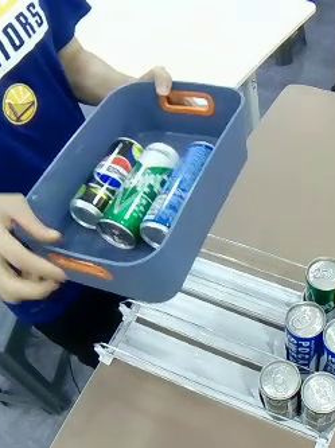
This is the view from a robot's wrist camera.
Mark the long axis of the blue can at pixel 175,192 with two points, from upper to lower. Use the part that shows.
204,141 and 147,243
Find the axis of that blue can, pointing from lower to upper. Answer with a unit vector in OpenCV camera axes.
[0.41, -0.77, 0.49]
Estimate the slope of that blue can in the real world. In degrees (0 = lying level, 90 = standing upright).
0 deg
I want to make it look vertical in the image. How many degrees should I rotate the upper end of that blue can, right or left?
turn it 29 deg left
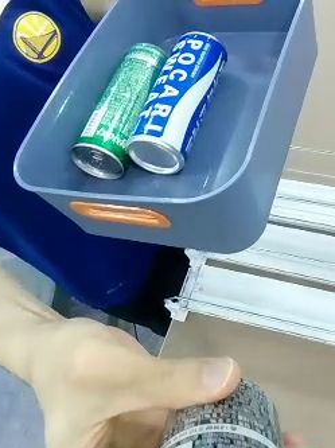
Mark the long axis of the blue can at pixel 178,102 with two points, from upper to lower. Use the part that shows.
207,33 and 152,171
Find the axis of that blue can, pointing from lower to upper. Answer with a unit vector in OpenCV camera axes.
[0.30, -0.91, 0.30]
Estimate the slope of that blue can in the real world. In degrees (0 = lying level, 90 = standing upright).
4 deg
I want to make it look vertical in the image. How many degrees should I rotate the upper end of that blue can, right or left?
turn it 22 deg left
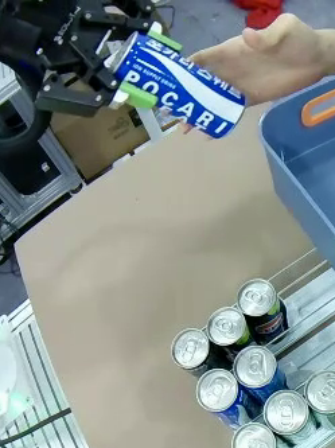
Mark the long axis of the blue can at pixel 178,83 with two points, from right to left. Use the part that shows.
236,123 and 119,46
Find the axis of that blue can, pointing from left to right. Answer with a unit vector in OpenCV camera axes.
[0.83, 0.39, 0.40]
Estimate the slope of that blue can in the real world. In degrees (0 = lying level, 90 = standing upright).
53 deg
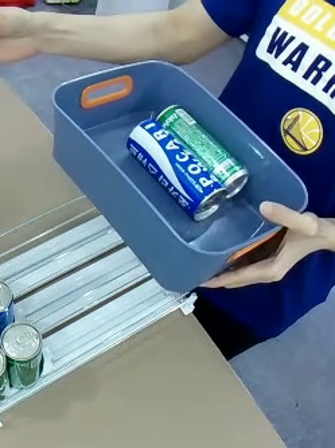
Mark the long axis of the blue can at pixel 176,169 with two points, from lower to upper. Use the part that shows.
215,211 and 135,127
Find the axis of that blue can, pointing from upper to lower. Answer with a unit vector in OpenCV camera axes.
[0.62, 0.72, -0.32]
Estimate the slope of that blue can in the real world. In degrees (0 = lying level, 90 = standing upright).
1 deg
